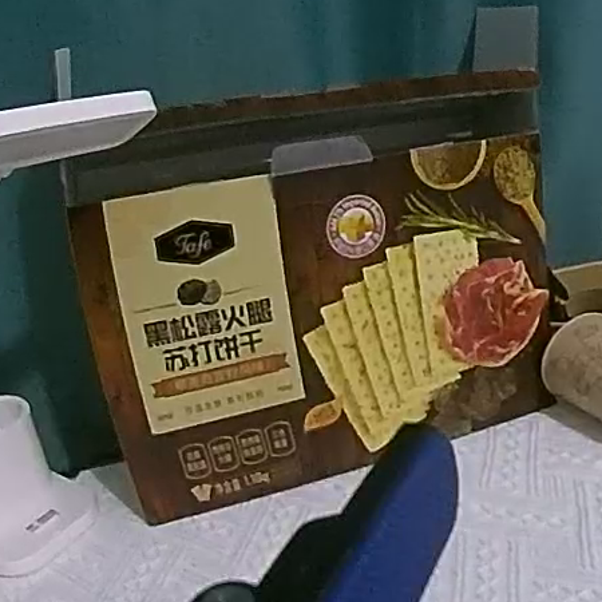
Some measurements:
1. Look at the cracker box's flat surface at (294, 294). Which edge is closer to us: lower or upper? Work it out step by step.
Normal (right, down, forward): (0.25, 0.28, -0.93)
Result: Upper.
